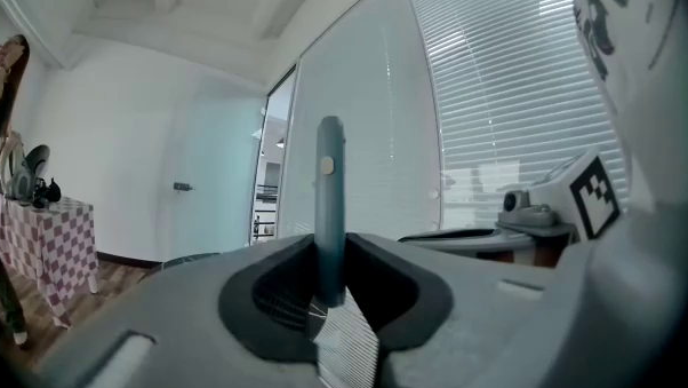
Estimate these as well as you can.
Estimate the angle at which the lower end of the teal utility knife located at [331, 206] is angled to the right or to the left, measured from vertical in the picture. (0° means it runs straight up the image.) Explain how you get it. Ends: lower [329, 306]; upper [333, 116]
Result: 1 degree left
